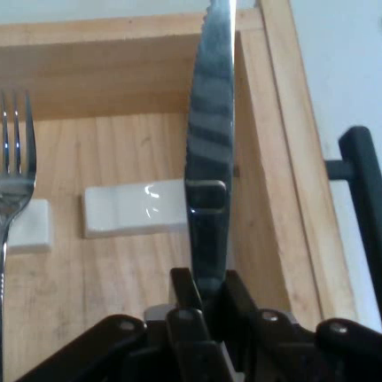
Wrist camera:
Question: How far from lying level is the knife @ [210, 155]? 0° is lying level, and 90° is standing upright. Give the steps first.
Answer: Ends: lower [206, 299]; upper [215, 0]
Axis, upper to lower (right, down, forward): (-0.02, 0.99, 0.16)
Up: (0.13, -0.36, -0.92)
Result: 30°

